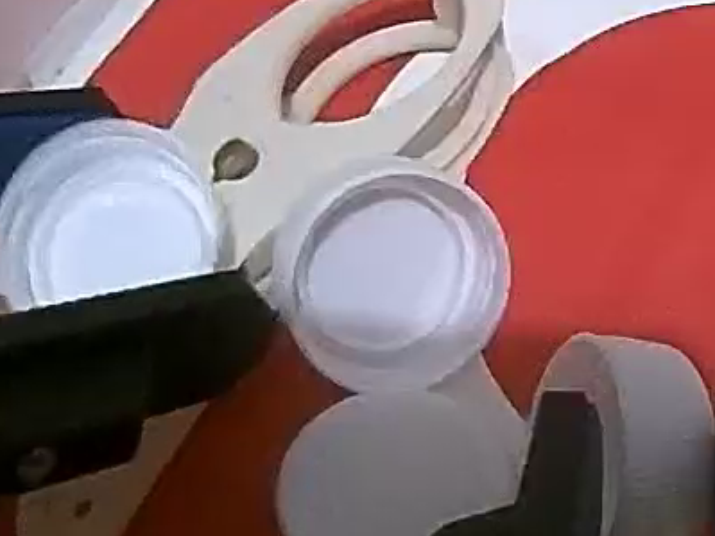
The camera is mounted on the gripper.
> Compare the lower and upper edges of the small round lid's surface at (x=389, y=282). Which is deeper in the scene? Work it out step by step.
Normal (right, down, forward): x=-0.06, y=-0.20, z=-0.98
Result: upper
